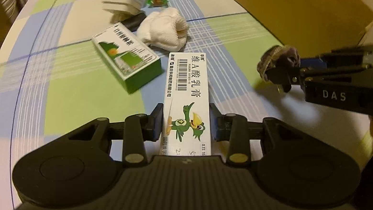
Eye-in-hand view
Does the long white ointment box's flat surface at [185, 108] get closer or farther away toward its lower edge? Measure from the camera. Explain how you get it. Normal (right, down, forward): [-0.01, -0.49, -0.87]
Result: Closer.
